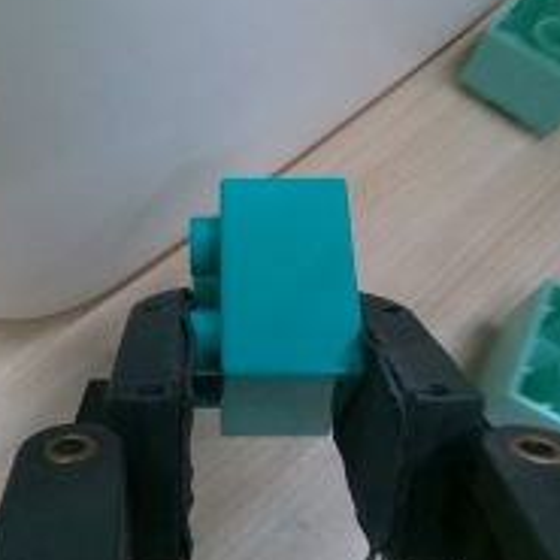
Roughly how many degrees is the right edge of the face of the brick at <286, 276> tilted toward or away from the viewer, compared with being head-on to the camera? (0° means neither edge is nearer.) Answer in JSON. {"direction": "away", "degrees": 11}
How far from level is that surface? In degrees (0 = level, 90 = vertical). 9 deg
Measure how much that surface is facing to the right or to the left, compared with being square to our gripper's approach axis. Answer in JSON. {"direction": "right", "degrees": 6}
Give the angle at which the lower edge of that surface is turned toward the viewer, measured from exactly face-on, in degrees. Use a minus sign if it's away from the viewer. 20
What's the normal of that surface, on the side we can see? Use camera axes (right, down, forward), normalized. [0.18, -0.34, -0.92]
